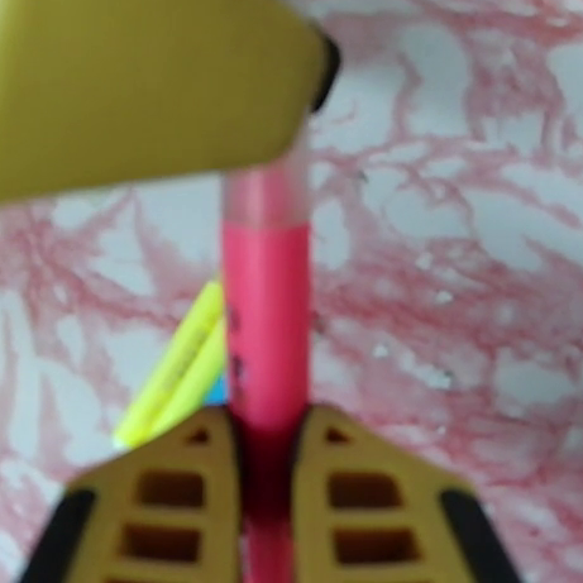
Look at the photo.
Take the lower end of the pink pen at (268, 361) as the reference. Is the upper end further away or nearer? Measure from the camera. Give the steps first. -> Ends: upper (271, 128); lower (265, 582)
Axis, lower to upper (right, down, forward): (0.02, -0.97, -0.26)
Result: nearer
